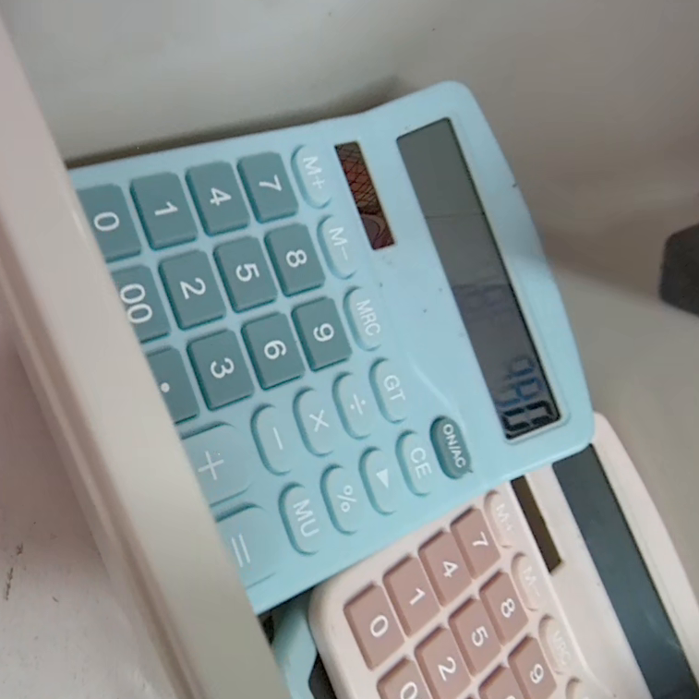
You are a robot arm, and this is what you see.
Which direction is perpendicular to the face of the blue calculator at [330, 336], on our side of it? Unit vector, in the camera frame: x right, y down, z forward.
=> (0.53, -0.27, -0.81)
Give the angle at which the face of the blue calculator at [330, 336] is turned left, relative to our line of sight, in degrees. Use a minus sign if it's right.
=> -32
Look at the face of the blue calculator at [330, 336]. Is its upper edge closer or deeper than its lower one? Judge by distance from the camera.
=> deeper
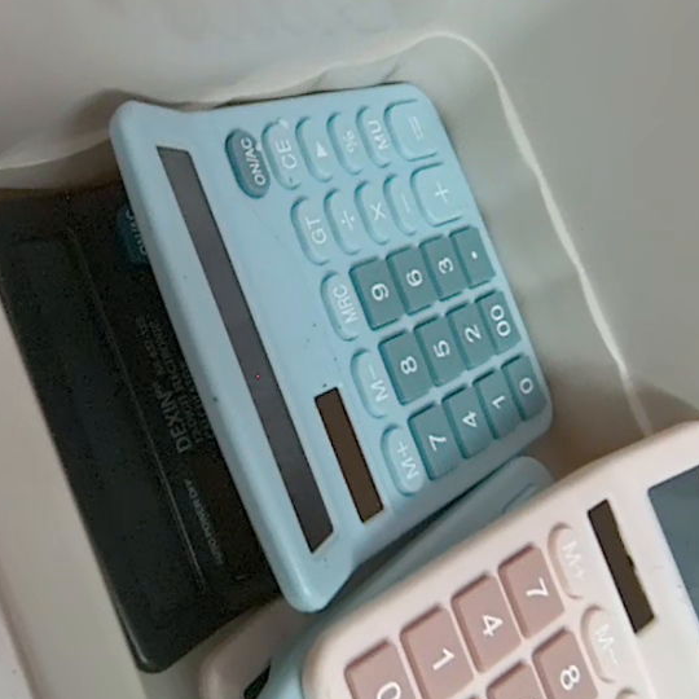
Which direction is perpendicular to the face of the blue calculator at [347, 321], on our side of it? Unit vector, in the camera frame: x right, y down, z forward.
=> (0.69, -0.24, -0.68)
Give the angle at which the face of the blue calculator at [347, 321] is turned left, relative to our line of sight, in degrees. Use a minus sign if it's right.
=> -46
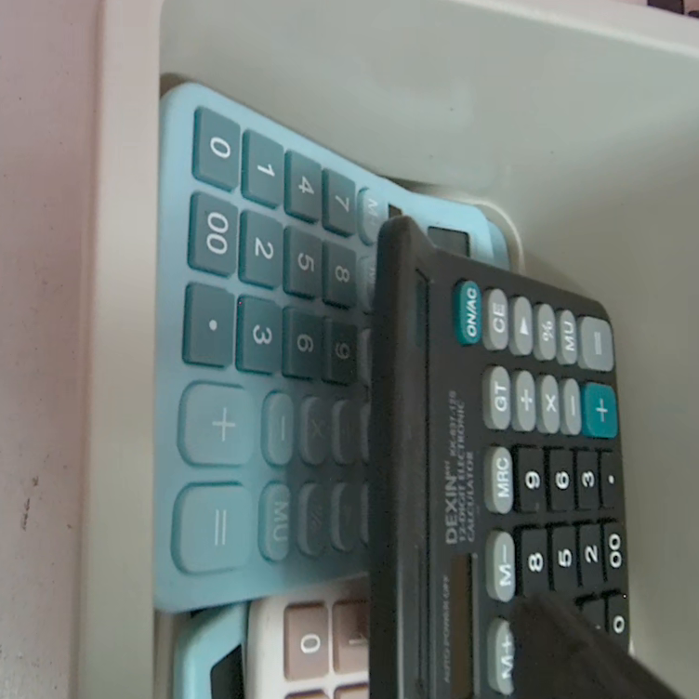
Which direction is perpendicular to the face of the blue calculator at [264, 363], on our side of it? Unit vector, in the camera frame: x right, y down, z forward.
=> (0.79, -0.07, -0.61)
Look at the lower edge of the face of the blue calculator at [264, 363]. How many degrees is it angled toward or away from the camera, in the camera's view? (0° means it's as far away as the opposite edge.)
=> toward by 4°
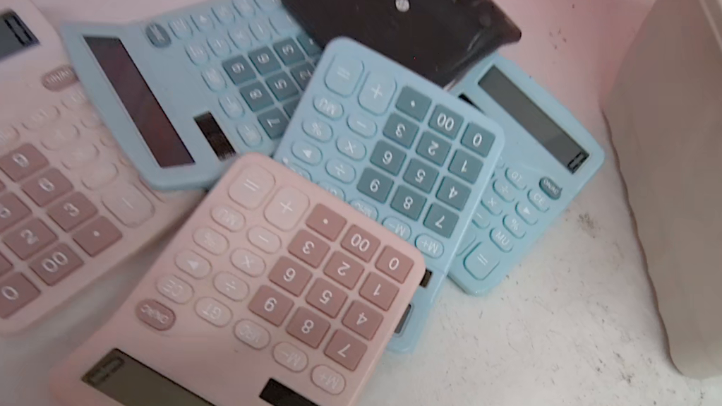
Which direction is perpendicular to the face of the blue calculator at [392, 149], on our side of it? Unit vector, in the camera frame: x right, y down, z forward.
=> (-0.09, -0.16, -0.98)
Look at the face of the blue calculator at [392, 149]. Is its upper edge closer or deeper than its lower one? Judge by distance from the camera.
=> deeper
